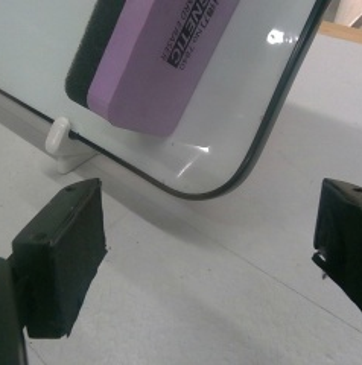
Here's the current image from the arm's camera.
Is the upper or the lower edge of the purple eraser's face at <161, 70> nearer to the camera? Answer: the upper edge
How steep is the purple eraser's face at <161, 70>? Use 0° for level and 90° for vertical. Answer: 89°
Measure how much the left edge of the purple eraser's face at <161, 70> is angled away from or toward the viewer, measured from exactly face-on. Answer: 47° toward the viewer
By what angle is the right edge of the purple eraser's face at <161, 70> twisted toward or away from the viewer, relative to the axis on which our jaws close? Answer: 47° away from the viewer
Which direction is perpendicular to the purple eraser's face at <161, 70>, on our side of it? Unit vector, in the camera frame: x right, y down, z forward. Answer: (0.73, 0.50, -0.47)
